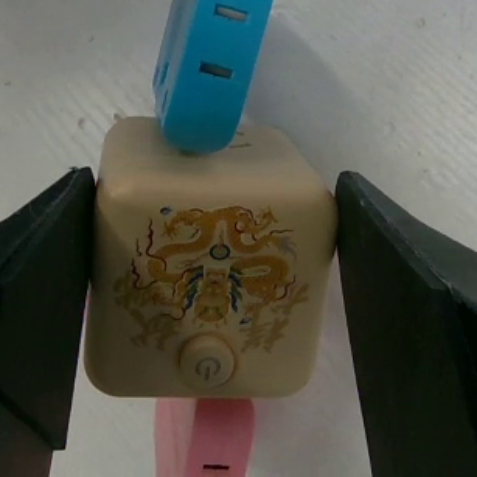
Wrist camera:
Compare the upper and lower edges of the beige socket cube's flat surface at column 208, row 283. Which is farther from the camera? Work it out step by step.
Normal (right, down, forward): (0.10, 0.45, -0.89)
Result: The lower edge
